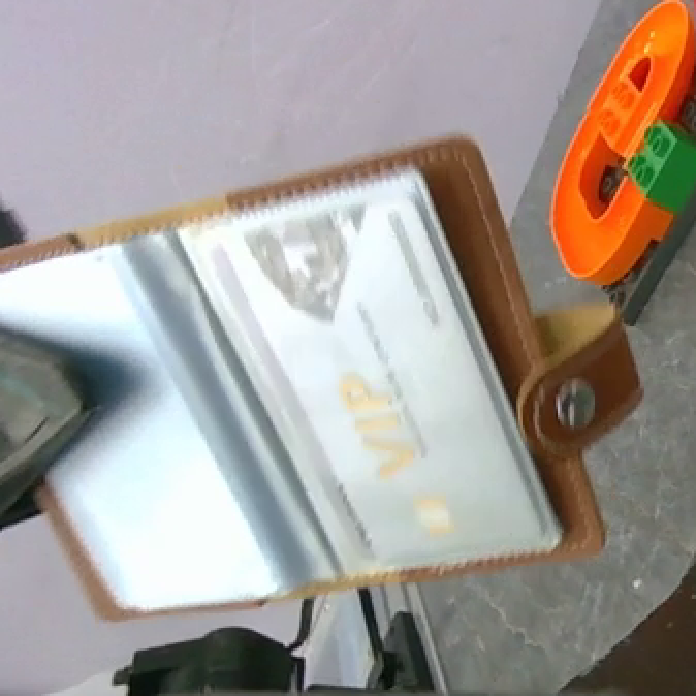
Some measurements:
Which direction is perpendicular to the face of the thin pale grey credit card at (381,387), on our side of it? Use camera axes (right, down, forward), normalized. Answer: (-0.50, 0.35, -0.79)
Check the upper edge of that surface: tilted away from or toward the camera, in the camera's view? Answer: Toward.
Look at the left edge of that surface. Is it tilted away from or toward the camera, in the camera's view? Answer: Away.
